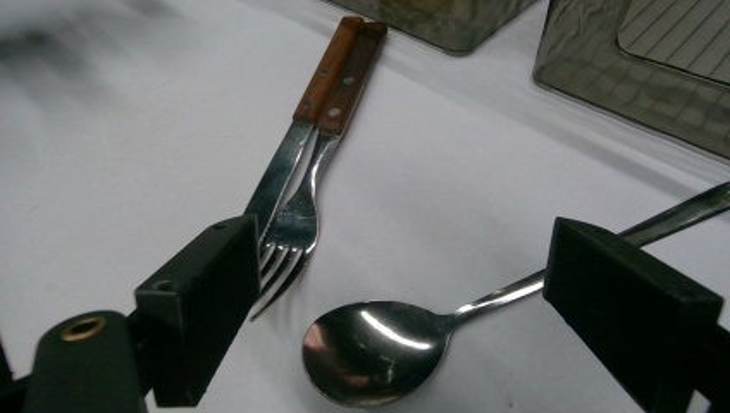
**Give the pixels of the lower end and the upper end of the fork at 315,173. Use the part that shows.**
259,323 and 373,19

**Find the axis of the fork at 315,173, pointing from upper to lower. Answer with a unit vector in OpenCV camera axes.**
x=-0.24, y=0.85, z=-0.47

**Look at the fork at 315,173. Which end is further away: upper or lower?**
the upper end

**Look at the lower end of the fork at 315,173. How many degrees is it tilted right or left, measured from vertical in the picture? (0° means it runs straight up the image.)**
left by 21 degrees

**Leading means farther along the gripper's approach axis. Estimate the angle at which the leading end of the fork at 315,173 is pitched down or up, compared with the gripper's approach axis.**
up by 43 degrees

